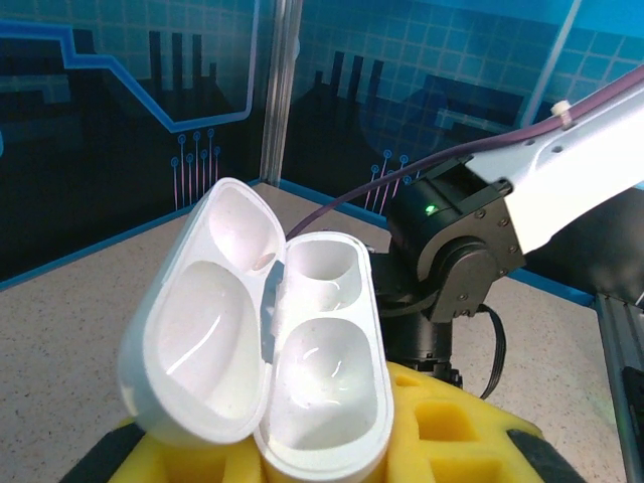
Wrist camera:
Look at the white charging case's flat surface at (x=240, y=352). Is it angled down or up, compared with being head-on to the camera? up
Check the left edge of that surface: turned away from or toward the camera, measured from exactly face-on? toward
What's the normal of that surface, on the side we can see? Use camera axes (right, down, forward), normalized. x=0.73, y=-0.55, z=-0.40
